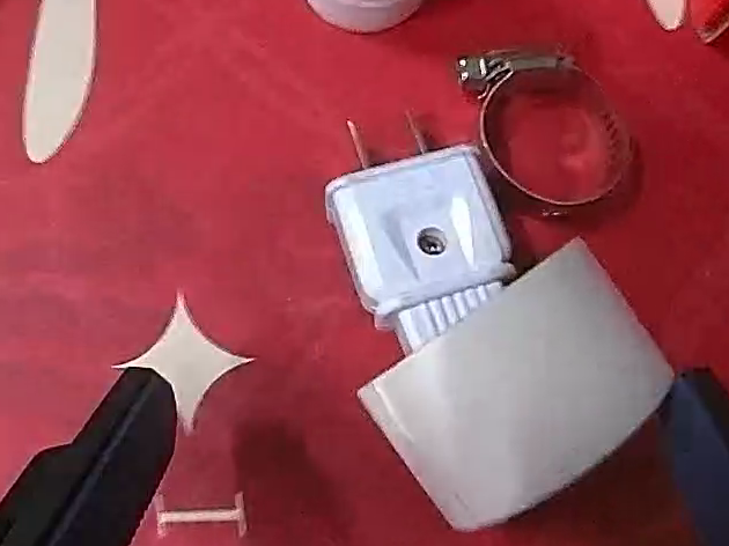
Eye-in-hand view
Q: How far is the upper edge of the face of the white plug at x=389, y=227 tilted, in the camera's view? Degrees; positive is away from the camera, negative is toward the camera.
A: 12
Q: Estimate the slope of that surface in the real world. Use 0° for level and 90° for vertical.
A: 3 deg
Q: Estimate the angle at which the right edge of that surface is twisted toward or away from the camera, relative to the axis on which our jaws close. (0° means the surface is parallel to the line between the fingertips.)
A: 7 deg away
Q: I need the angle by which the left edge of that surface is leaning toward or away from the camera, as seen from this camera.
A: 5 deg toward
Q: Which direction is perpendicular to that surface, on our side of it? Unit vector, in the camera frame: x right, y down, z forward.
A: x=0.06, y=-0.15, z=-0.99
